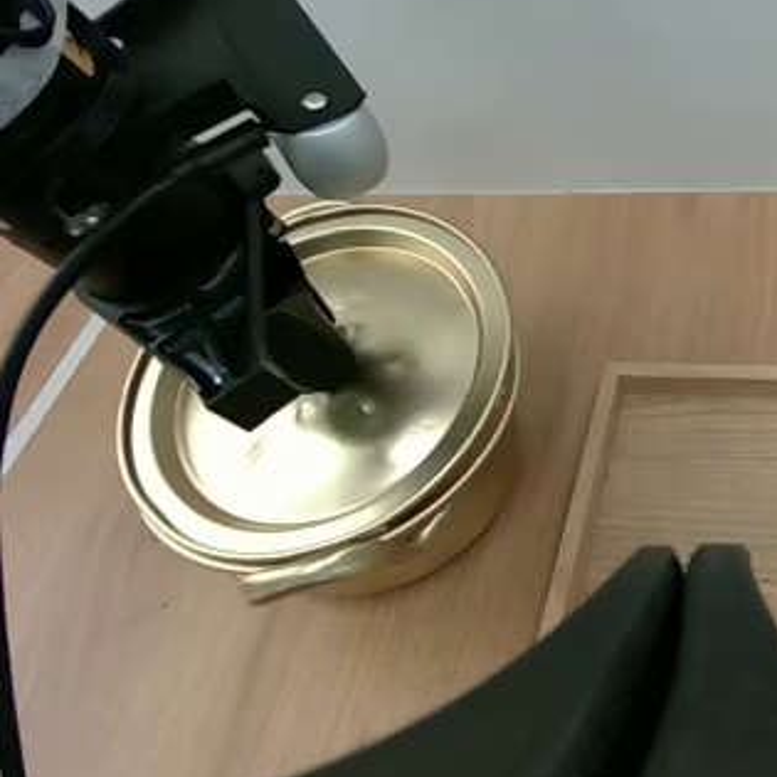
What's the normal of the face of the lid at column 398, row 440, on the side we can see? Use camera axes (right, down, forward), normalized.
(-0.38, -0.58, -0.72)

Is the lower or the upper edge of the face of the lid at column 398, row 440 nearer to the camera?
Lower

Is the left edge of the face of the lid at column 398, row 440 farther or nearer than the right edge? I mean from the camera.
Farther

